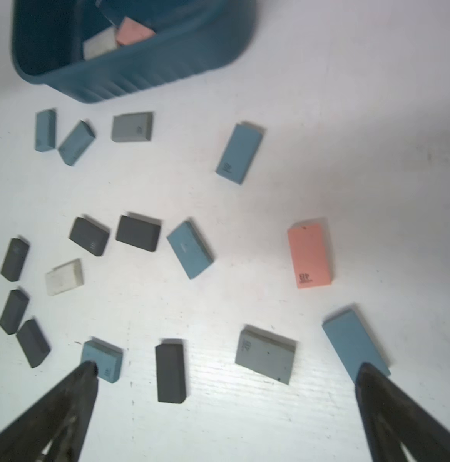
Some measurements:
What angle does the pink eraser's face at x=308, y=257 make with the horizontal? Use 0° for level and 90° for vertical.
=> 1°.
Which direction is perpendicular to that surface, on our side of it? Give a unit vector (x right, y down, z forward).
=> x=-0.35, y=-0.08, z=-0.93
